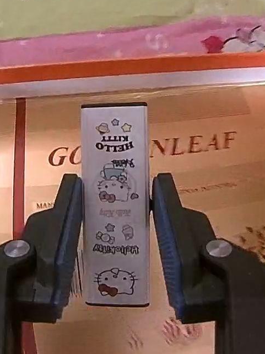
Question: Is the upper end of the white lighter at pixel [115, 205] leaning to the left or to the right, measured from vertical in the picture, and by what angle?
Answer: 1 deg left

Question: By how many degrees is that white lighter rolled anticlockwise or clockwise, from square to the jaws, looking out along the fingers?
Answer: 1 deg anticlockwise

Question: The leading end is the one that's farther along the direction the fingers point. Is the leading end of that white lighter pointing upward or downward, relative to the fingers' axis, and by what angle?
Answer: 55 deg up

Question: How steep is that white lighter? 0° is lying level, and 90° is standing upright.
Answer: 13 deg

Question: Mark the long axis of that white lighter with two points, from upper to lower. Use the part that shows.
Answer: [114, 101] and [116, 307]

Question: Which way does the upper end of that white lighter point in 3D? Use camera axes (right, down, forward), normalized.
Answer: x=-0.02, y=-0.99, z=0.10

